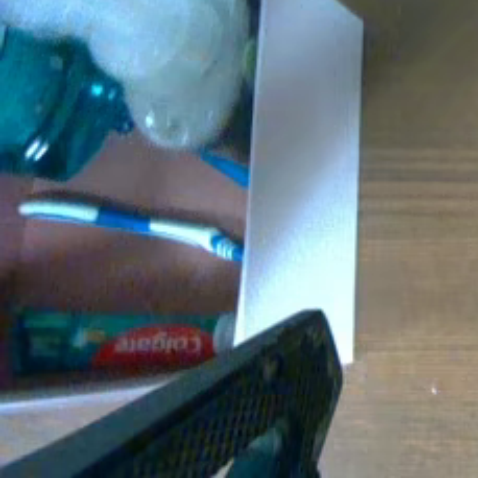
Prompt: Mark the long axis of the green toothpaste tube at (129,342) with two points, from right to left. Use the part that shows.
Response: (231,340) and (8,346)

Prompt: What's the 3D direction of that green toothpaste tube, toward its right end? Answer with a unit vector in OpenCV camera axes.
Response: x=0.75, y=0.00, z=-0.66

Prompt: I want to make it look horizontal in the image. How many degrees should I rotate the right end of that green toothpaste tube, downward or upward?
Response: Turn it 2° down

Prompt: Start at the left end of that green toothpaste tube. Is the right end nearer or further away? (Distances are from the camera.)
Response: Nearer

